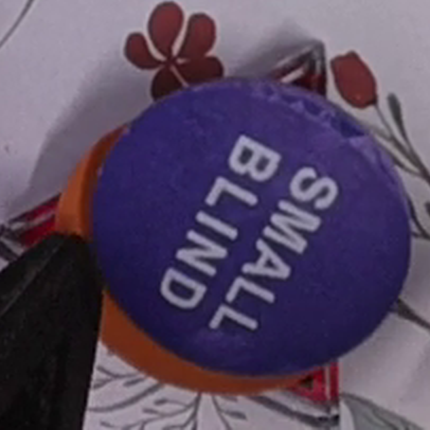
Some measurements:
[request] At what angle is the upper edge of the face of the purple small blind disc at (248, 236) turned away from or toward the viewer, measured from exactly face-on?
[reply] Toward the viewer by 20°.
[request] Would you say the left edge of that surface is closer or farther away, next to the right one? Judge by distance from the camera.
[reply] Farther away.
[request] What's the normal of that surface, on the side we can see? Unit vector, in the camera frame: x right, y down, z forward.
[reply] x=-0.18, y=0.32, z=-0.93
